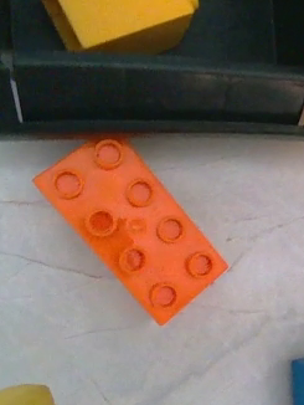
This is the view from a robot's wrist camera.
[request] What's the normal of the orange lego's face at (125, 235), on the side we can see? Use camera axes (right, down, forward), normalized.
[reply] (0.11, -0.09, -0.99)
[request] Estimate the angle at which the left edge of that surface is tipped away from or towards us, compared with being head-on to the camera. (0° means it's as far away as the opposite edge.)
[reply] Towards by 4 degrees.
